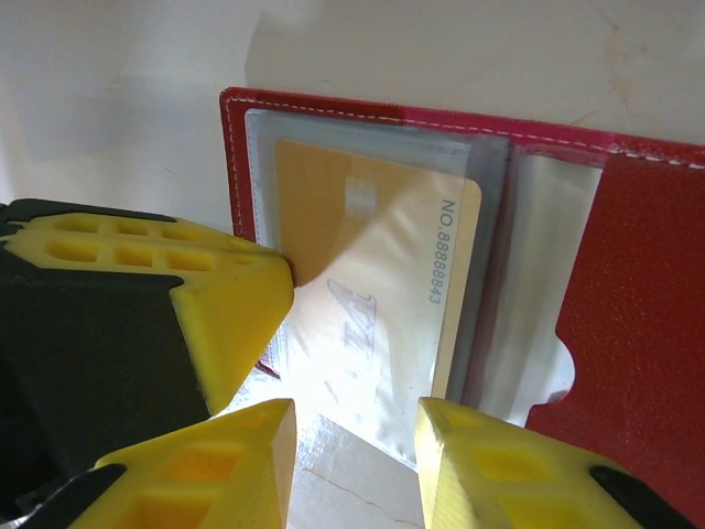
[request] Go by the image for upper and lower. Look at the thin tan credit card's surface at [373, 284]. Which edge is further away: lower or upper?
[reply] Lower
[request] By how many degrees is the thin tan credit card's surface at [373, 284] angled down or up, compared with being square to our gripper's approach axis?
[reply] 1 deg down
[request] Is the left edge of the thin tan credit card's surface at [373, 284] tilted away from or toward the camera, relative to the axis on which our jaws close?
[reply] Away
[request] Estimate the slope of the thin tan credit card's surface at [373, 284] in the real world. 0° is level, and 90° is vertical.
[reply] 1 deg
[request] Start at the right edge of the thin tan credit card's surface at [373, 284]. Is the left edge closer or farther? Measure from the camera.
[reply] Farther
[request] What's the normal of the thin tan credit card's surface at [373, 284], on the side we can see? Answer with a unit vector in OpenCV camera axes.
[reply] x=-0.57, y=0.38, z=-0.73
